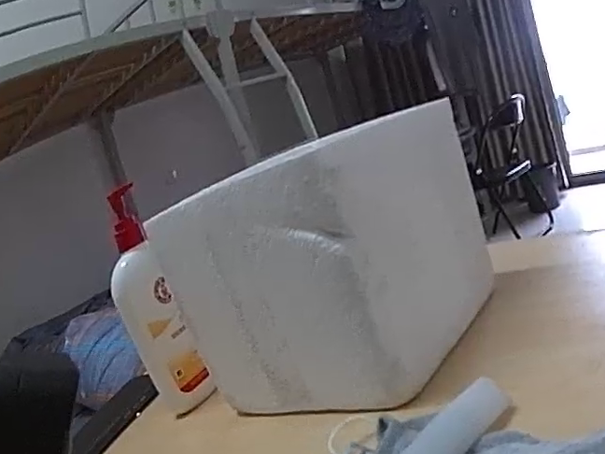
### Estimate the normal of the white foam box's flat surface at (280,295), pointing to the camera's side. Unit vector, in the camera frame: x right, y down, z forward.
[-0.57, 0.35, -0.74]

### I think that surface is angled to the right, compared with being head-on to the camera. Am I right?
No.

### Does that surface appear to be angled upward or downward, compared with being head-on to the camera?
Downward.

